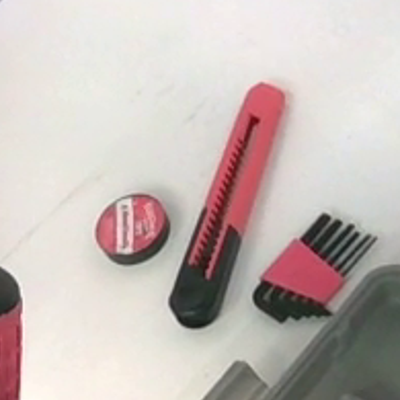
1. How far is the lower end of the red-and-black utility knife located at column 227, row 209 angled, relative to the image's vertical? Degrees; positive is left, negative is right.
19
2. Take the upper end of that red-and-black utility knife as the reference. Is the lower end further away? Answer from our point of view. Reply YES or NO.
NO
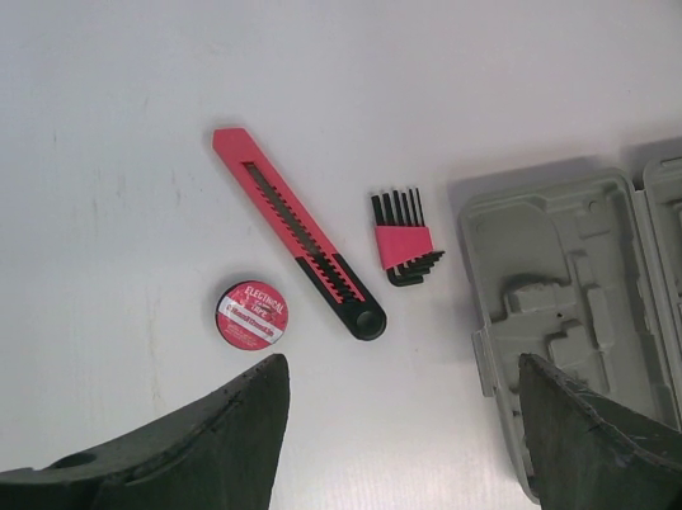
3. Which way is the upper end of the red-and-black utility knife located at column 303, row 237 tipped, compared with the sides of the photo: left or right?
Left.
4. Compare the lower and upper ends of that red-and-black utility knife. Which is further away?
Upper.
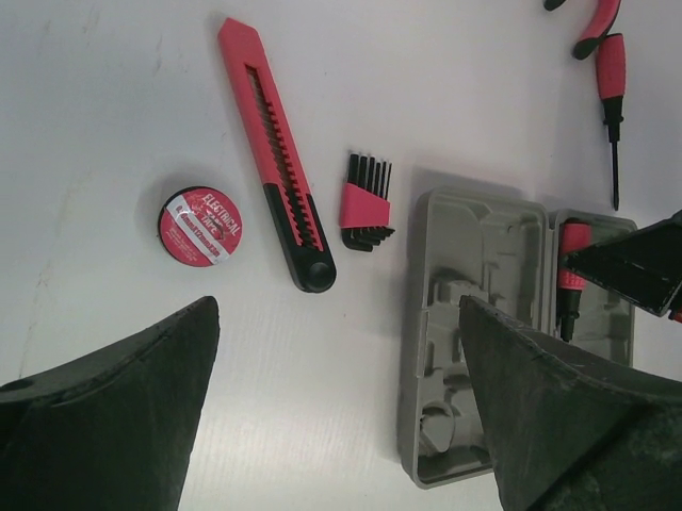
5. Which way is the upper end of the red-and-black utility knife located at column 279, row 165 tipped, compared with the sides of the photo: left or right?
Left.
